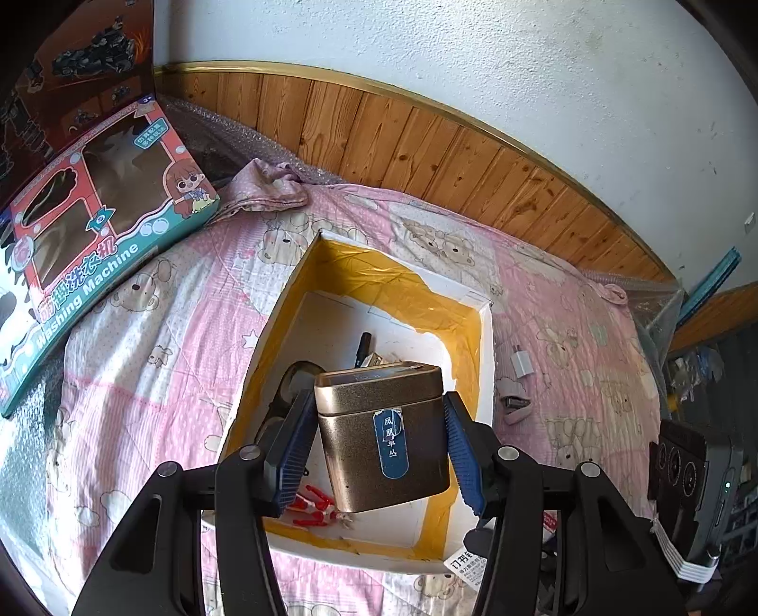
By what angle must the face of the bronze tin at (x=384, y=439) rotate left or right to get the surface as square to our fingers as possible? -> Turn it 8° left.
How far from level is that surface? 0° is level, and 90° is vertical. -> 25°.
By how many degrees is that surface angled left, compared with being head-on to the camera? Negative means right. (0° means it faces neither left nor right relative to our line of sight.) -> -10
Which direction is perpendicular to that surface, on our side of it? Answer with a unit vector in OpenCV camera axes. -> x=0.14, y=-0.15, z=-0.98
